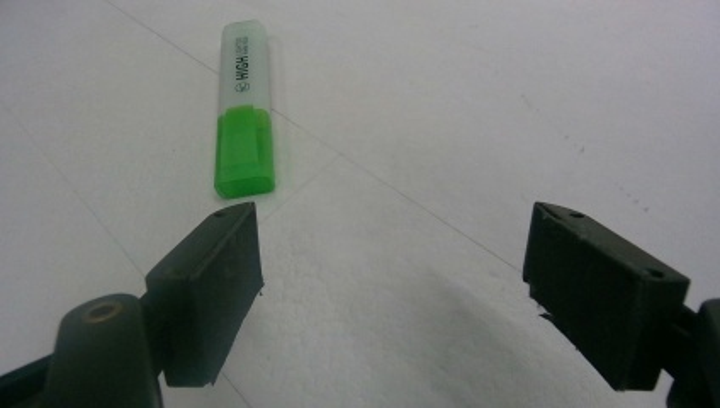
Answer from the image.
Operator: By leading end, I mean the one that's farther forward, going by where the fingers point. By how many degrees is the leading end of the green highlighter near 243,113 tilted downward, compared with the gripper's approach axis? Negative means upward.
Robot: -38
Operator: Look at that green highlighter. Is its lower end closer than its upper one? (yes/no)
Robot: yes
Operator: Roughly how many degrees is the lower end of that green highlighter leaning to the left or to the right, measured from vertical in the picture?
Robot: to the right by 1°
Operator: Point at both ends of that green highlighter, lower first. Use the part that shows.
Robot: 245,198 and 241,19
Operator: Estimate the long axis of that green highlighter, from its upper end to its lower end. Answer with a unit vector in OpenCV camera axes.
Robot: x=0.19, y=0.81, z=-0.55
